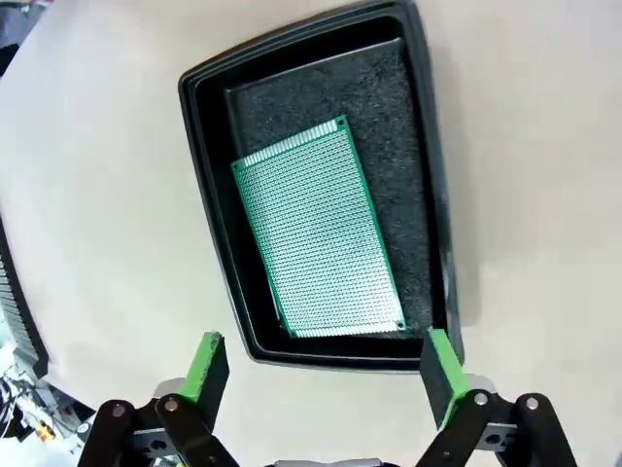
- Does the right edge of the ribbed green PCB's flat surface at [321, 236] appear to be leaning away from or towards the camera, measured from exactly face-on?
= towards the camera
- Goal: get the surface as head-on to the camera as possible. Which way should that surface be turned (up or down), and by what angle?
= turn it 17 degrees up
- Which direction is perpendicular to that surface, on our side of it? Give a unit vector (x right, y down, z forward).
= (-0.41, 0.27, -0.87)
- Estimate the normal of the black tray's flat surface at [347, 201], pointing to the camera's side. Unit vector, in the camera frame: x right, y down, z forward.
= (-0.40, 0.25, -0.88)
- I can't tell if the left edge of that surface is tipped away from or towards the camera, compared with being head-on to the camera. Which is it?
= away from the camera
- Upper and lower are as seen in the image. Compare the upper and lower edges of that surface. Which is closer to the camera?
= the upper edge
